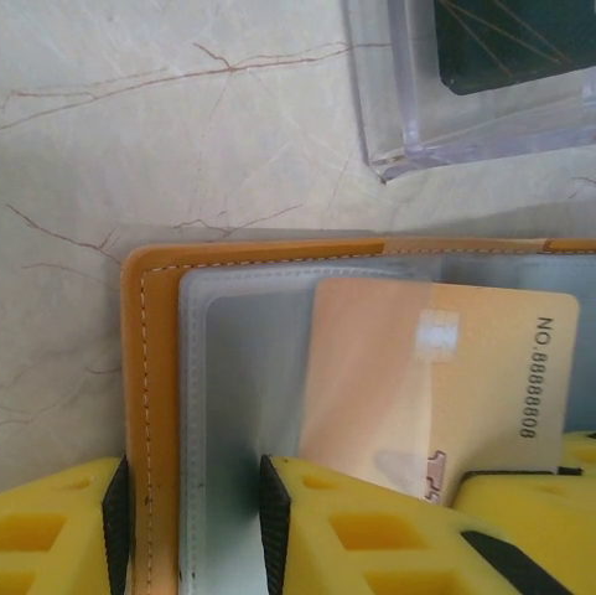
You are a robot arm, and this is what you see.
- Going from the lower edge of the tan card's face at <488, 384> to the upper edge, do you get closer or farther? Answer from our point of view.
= Closer.
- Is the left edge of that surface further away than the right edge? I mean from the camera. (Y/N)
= N
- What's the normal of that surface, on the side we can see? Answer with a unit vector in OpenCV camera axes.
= (0.08, 0.12, -0.99)
